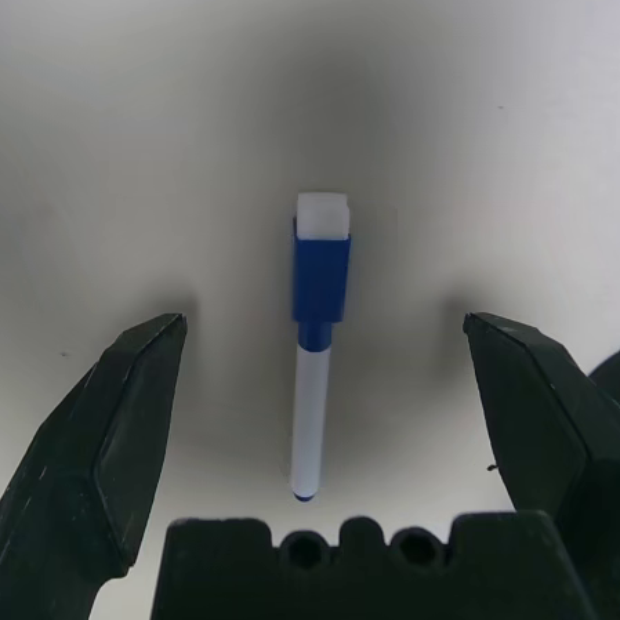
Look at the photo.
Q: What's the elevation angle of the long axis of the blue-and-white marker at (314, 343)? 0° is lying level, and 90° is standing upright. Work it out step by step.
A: Ends: upper (324, 193); lower (304, 500)
Axis, lower to upper (right, down, forward): (0.04, -0.75, -0.66)
Up: (0.05, 0.62, -0.79)
Result: 3 degrees
